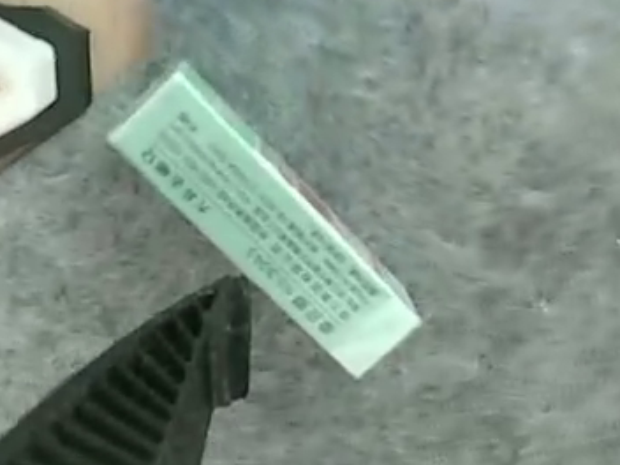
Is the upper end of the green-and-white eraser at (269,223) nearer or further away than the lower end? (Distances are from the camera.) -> Nearer.
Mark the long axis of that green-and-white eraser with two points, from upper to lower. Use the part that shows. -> (145,96) and (393,350)
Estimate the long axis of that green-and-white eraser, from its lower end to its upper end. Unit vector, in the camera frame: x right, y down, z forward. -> (-0.67, -0.69, -0.29)
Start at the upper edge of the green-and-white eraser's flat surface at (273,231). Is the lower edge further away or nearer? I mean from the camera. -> Further away.
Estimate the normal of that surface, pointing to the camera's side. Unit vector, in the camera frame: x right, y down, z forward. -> (0.08, 0.31, -0.95)
